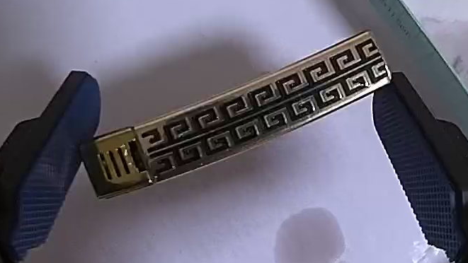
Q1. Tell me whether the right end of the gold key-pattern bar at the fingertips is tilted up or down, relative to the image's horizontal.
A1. Up

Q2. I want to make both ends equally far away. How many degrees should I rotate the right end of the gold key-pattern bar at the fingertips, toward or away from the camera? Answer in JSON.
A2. {"turn": "toward", "degrees": 2}

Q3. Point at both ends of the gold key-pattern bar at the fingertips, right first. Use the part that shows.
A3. (382, 52) and (87, 176)

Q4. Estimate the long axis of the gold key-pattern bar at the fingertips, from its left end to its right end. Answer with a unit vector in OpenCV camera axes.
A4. x=0.92, y=-0.40, z=0.01

